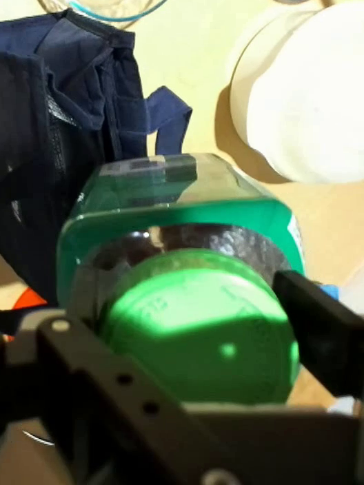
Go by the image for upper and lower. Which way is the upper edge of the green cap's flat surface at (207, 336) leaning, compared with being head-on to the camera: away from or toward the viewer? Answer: toward the viewer
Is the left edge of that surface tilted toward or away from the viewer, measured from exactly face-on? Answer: toward the viewer
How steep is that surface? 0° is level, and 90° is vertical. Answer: 28°
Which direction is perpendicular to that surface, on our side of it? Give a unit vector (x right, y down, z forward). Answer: (0.17, 0.16, -0.97)
